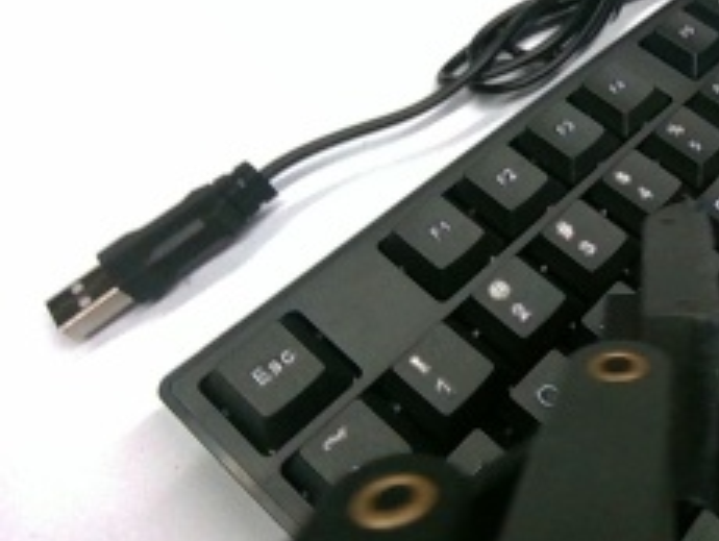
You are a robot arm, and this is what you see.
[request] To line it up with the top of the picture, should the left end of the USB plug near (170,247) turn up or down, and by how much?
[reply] Turn it 37° up.
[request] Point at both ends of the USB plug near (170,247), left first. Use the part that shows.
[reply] (60,328) and (264,177)
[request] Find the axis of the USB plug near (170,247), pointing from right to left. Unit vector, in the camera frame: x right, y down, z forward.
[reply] (-0.72, 0.68, -0.11)
